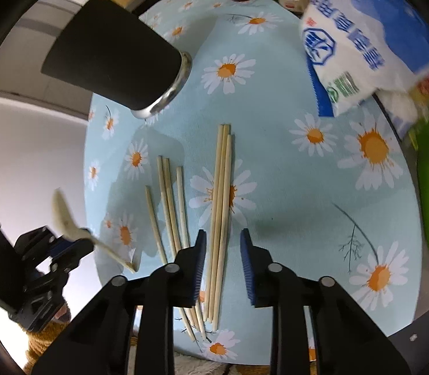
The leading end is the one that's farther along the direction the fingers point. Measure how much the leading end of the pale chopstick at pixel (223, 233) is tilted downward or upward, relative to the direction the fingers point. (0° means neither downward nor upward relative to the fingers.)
Upward by 73 degrees
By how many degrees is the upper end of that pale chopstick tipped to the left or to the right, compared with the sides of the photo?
To the right by 4 degrees
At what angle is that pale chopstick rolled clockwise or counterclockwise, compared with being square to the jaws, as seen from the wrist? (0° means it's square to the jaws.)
Clockwise by 4 degrees
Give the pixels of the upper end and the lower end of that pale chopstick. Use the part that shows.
(230, 134) and (215, 330)
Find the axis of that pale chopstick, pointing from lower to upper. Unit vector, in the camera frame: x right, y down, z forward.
x=0.08, y=-1.00, z=0.05
